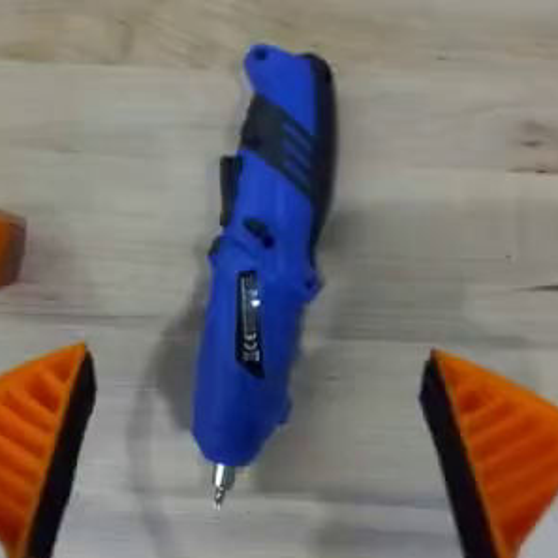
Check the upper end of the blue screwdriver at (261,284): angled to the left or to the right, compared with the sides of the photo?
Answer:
right
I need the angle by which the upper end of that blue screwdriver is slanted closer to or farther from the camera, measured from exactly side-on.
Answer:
4° farther
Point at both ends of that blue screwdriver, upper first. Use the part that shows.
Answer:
(301,50) and (223,507)
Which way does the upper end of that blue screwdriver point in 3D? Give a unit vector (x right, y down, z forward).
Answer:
x=0.17, y=-0.98, z=0.07
